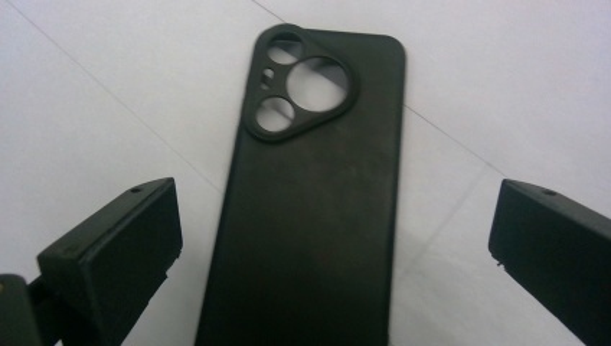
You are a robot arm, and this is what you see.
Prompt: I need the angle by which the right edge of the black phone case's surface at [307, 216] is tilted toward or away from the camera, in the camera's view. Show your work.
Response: Normal (right, down, forward): (-0.05, -0.22, -0.97)
Result: 2° toward

